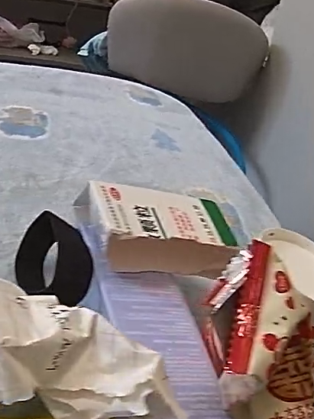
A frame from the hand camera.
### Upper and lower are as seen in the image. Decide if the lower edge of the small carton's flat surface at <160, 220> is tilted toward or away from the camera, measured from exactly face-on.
toward

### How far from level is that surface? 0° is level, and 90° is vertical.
10 deg

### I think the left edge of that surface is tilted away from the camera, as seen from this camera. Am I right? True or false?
false

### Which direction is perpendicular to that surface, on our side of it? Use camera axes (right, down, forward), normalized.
(0.41, -0.73, -0.55)

